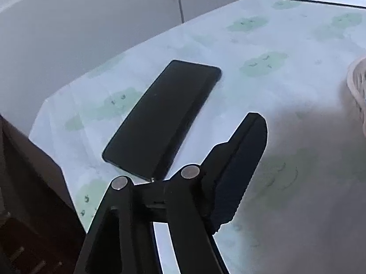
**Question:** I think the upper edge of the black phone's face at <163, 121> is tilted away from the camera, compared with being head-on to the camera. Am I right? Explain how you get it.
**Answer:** Normal (right, down, forward): x=-0.27, y=-0.63, z=-0.72
Result: yep

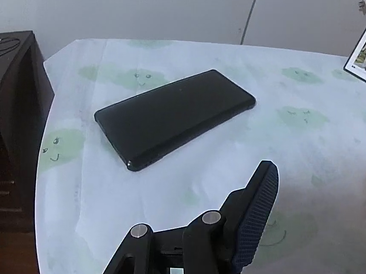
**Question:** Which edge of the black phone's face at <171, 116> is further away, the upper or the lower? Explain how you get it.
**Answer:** Normal (right, down, forward): x=0.05, y=-0.73, z=-0.68
Result: the upper edge

